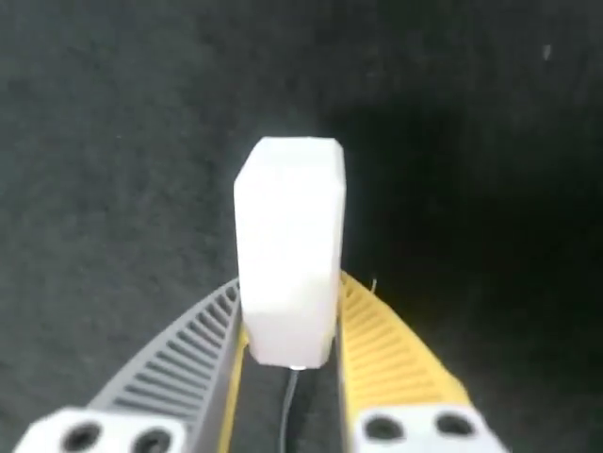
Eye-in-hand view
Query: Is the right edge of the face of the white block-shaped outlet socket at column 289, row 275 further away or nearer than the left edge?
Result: nearer
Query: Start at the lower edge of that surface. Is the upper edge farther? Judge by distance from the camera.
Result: nope
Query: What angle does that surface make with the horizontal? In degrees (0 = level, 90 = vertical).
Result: 23 degrees
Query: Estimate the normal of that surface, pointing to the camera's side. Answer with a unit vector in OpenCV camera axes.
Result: [-0.10, 0.48, -0.87]
